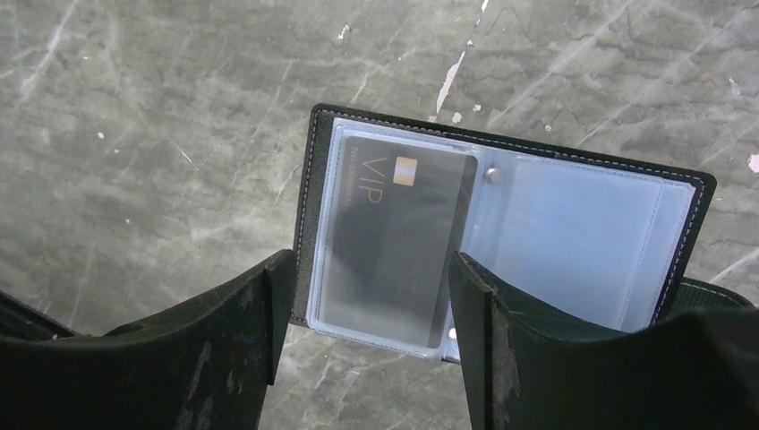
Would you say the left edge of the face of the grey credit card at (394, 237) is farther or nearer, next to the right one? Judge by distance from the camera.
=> Farther.
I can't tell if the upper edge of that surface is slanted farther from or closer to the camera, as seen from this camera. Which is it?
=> Closer.
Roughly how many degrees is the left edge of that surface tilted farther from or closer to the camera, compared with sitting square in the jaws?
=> Farther by 13°.
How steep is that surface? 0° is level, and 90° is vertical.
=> 2°.
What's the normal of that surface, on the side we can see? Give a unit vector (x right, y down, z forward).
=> x=-0.24, y=0.19, z=-0.95
